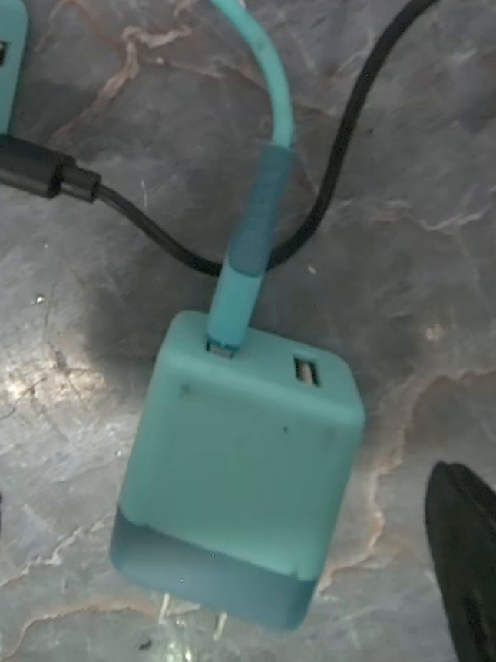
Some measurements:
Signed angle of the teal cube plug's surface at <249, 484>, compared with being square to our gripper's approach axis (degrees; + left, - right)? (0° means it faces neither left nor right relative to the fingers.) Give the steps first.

Normal (right, down, forward): x=0.01, y=0.24, z=-0.97
Fingers: x=-0.07, y=-0.65, z=0.76
Result: 5

